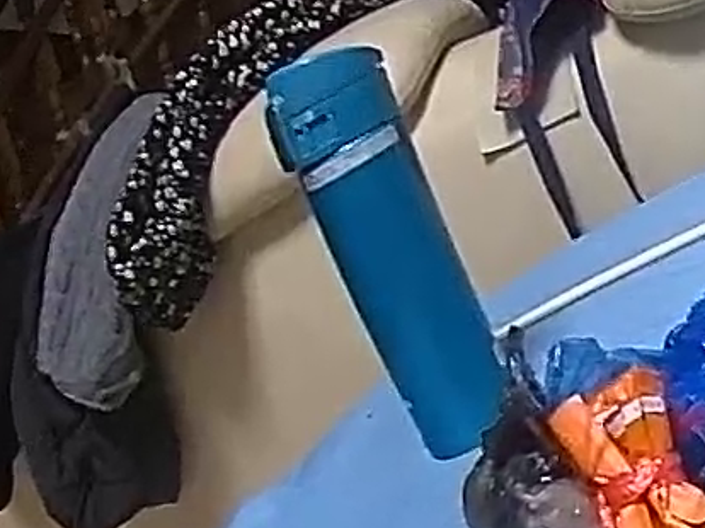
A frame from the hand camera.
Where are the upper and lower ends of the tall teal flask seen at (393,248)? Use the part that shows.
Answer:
(323,46) and (480,445)
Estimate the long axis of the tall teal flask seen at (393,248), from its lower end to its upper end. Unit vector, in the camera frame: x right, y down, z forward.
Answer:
x=-0.44, y=-0.88, z=-0.18
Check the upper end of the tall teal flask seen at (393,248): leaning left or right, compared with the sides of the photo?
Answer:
Left.
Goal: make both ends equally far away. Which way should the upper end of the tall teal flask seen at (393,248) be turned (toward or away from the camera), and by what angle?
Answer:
Turn it away from the camera by 11°.
